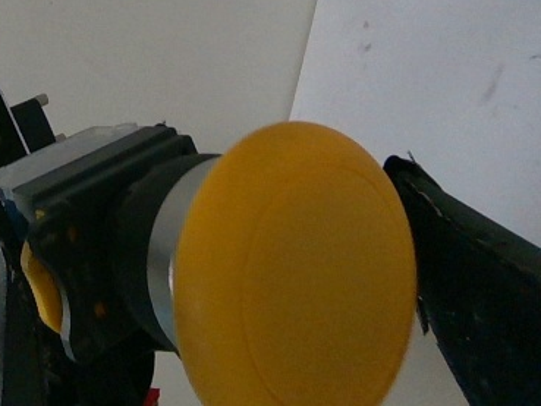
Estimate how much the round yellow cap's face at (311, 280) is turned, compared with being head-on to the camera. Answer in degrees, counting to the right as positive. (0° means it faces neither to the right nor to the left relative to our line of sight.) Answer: 38
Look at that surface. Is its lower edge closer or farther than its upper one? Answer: farther
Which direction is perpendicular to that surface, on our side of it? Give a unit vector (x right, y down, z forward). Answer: (0.57, 0.09, -0.82)
